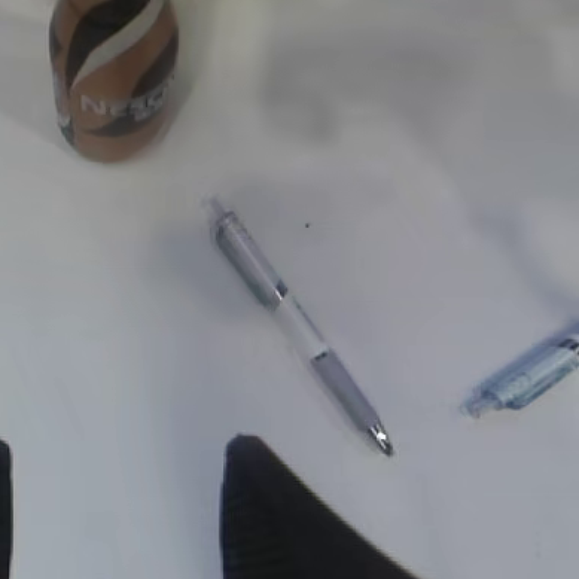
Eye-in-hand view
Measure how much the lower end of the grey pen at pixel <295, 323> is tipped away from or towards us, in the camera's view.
towards by 2°
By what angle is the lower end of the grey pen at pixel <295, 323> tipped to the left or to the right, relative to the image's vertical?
right by 36°
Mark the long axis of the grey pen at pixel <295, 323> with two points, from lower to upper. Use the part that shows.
<392, 454> and <207, 202>
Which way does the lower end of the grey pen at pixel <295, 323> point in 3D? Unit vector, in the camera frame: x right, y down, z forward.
[0.58, 0.81, -0.08]
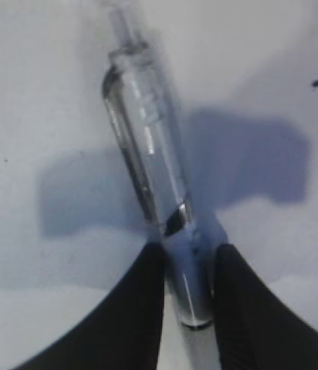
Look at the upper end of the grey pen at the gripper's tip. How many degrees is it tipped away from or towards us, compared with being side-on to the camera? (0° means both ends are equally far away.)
towards by 18°
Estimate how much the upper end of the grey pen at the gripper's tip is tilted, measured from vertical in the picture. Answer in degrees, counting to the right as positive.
-16
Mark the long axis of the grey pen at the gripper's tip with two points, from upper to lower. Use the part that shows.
<108, 7> and <203, 327>
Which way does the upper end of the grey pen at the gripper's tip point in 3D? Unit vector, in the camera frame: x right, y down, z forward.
[-0.27, -0.91, -0.30]
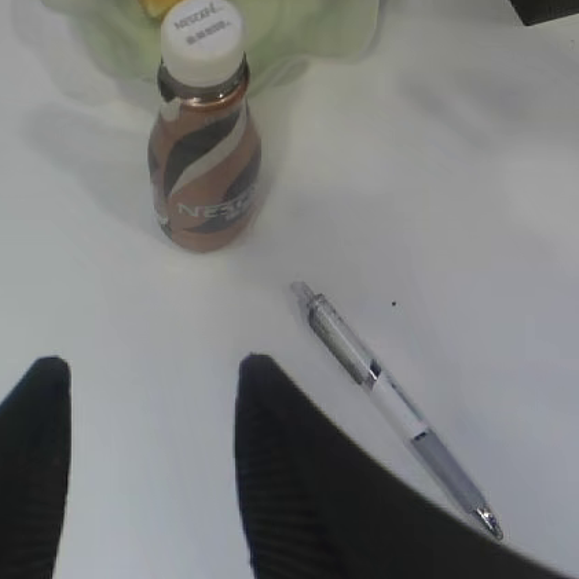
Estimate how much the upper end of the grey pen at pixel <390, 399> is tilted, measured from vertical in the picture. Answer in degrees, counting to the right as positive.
-39
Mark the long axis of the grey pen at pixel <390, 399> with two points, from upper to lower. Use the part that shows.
<294, 283> and <503, 538>
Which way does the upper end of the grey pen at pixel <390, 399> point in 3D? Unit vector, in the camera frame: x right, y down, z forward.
[-0.61, -0.77, 0.18]
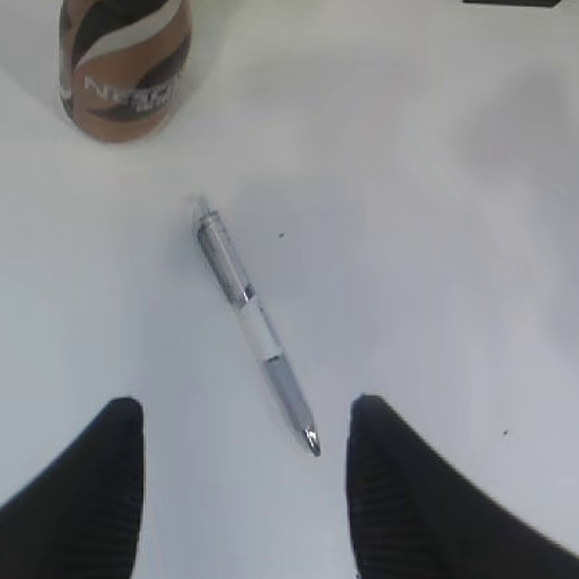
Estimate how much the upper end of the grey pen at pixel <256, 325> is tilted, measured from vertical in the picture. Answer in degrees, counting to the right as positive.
-26
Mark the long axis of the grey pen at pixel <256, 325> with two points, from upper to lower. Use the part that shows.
<196, 202> and <319, 455>
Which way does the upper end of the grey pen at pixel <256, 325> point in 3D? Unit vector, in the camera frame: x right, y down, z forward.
[-0.44, -0.90, 0.02]
